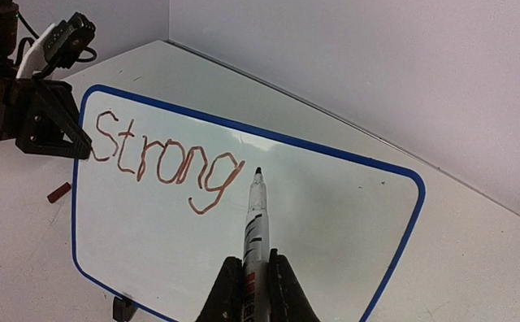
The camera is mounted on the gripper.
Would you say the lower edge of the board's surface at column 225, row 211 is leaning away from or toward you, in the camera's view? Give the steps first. Normal (right, down, forward): x=-0.14, y=0.21, z=-0.97
Result: Away from me
